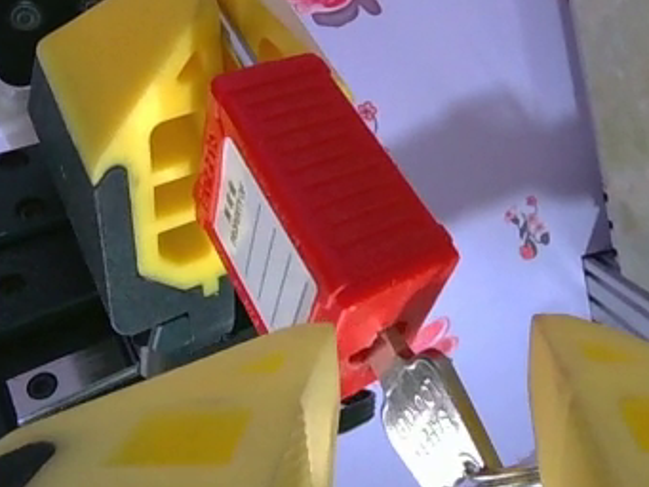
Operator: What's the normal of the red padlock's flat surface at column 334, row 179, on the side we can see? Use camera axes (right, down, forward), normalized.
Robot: x=0.08, y=-0.49, z=-0.87
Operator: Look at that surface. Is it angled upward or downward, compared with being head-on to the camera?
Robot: Up
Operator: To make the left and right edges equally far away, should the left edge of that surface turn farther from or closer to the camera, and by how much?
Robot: Turn it 6 degrees farther from the camera
